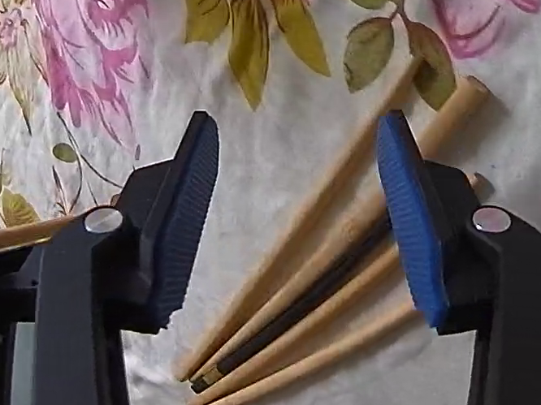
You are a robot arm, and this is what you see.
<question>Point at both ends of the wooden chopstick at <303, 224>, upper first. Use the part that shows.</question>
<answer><417, 57> and <178, 379></answer>
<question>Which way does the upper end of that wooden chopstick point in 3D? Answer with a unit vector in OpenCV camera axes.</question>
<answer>[0.41, -0.65, -0.64]</answer>
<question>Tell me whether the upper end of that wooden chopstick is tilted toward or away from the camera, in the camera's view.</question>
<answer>toward</answer>
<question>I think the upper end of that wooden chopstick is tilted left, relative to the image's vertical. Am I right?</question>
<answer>no</answer>
